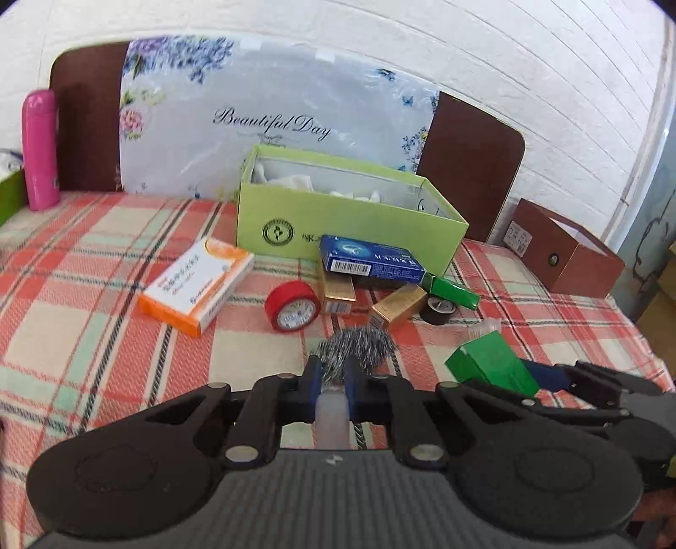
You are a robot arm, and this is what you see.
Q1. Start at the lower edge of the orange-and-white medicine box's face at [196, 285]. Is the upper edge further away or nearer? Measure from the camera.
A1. Further away.

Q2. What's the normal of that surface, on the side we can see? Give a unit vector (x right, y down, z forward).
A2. x=0.27, y=-0.75, z=-0.60

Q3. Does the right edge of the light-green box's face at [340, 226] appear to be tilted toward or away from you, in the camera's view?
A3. Away.

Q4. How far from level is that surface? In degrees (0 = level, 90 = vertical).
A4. 90 degrees.

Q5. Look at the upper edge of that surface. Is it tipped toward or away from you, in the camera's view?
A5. Toward.

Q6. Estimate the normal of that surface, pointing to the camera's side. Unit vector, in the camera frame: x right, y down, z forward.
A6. x=0.12, y=0.61, z=-0.78

